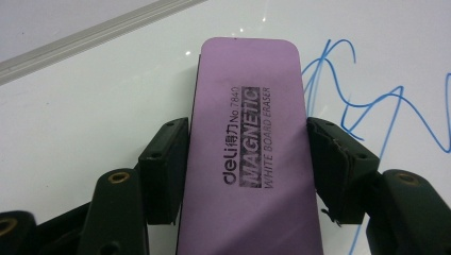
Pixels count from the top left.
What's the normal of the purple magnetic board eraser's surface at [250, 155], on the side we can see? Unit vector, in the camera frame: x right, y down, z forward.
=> [0.01, -0.40, -0.92]
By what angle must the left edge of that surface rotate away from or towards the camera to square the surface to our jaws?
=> turn it 1° away from the camera
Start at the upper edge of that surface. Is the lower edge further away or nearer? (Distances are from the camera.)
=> nearer
